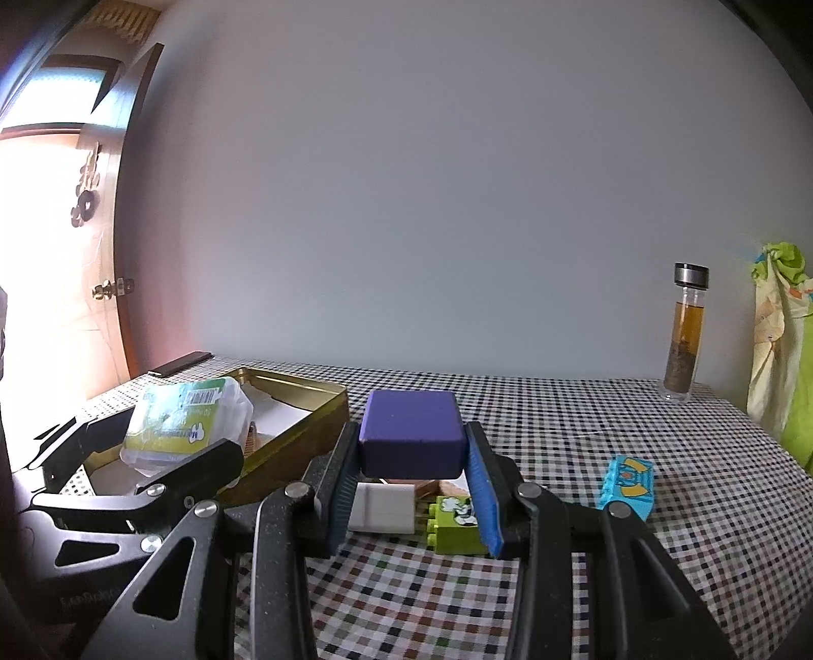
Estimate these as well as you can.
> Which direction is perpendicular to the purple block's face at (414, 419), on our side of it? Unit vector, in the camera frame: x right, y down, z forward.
(0.00, -0.92, -0.38)
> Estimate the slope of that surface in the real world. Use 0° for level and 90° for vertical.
10 degrees
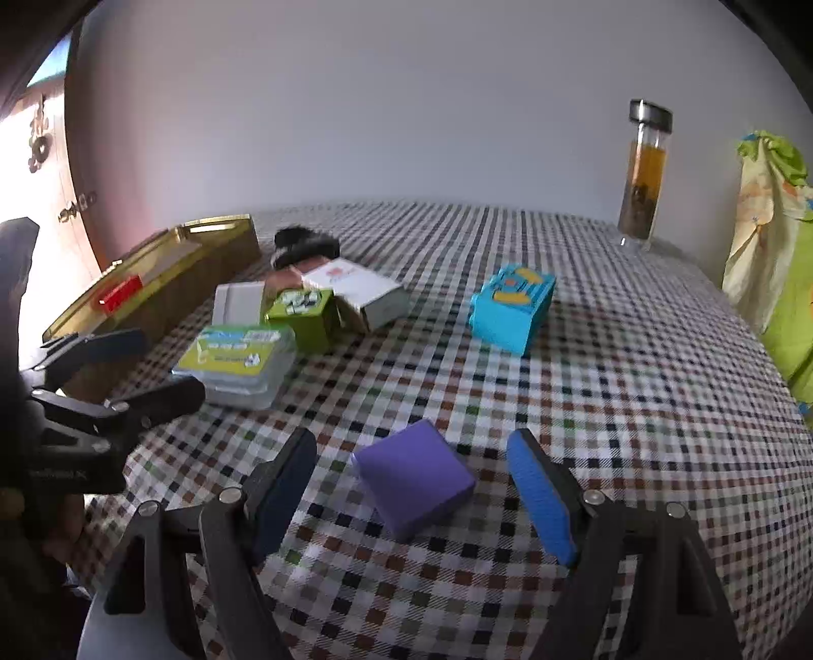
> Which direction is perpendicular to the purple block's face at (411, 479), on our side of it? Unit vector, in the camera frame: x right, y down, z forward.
(-0.05, -0.79, -0.61)
